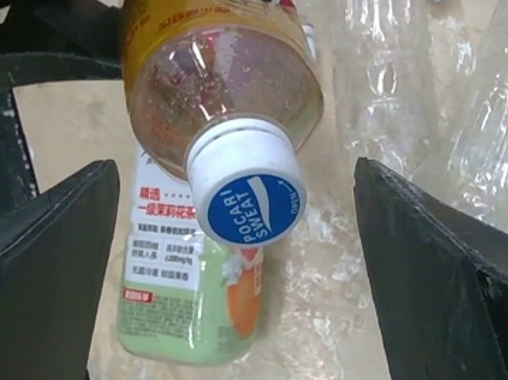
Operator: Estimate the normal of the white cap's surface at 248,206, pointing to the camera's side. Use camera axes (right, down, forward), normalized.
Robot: (0.13, 0.58, -0.80)
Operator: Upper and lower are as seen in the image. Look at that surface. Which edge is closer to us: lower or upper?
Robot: upper
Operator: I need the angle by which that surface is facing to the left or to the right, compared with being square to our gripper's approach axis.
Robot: 7° right
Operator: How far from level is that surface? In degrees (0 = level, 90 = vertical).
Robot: 45°
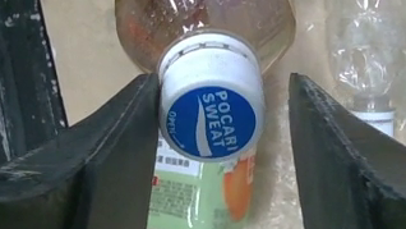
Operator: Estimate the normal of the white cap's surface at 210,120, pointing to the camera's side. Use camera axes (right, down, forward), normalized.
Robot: (0.00, 0.51, -0.86)
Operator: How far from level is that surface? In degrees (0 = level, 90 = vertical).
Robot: 38°
